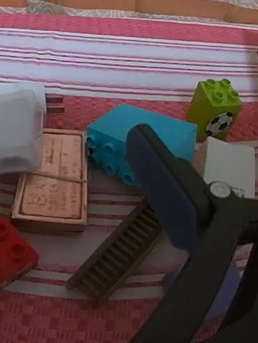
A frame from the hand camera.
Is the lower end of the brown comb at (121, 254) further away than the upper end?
No

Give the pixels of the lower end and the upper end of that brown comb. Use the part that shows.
(81, 297) and (156, 207)

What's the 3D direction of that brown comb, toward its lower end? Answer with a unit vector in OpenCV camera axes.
[-0.50, 0.62, -0.60]

